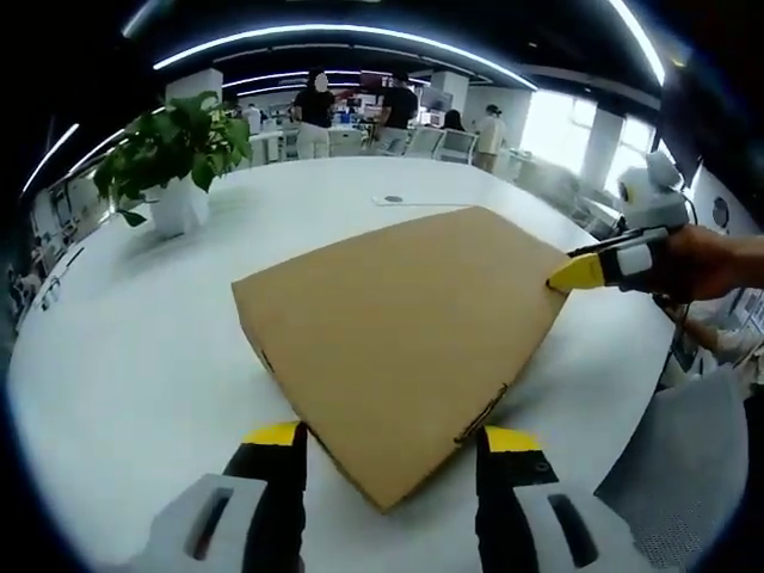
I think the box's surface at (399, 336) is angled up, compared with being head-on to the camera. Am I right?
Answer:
yep
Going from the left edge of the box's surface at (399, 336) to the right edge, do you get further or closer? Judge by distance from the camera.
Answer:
further
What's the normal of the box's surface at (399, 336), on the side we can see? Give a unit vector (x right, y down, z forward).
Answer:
[0.10, -0.76, -0.64]
